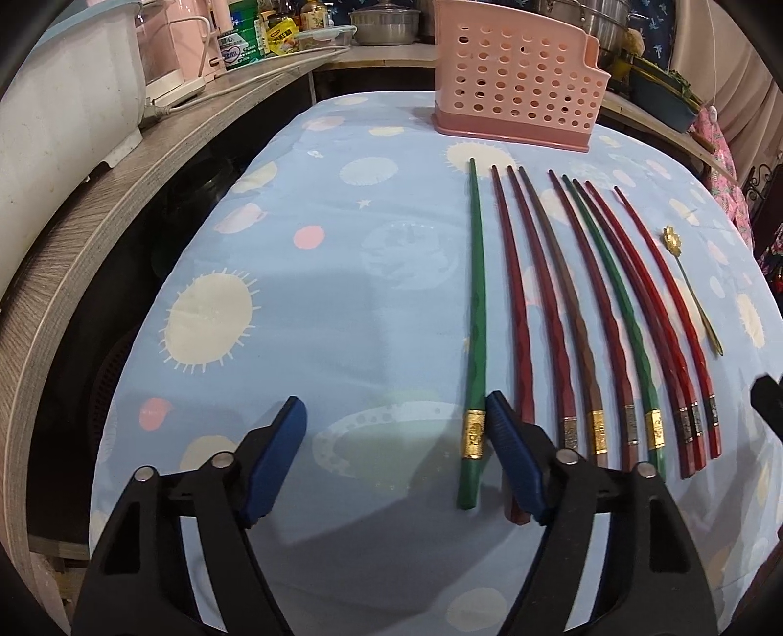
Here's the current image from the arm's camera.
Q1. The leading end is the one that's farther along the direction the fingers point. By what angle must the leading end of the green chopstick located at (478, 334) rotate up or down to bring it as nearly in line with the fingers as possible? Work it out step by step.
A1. Ends: upper (471, 158); lower (464, 509)
Axis, lower to upper (right, down, forward): x=0.16, y=-0.84, z=0.52
Fingers: x=-0.01, y=-0.27, z=0.96
Result: Turn it 43 degrees down.

